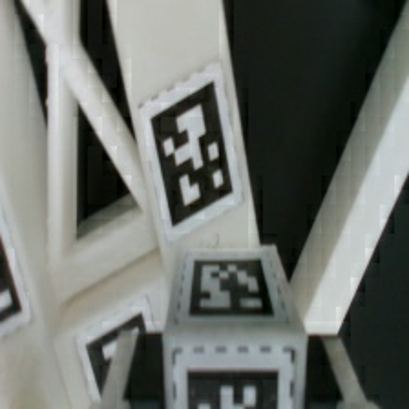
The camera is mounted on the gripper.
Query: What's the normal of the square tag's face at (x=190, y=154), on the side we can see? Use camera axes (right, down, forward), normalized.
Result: x=0.00, y=0.21, z=-0.98
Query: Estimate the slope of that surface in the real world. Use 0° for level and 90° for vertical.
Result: 4 degrees
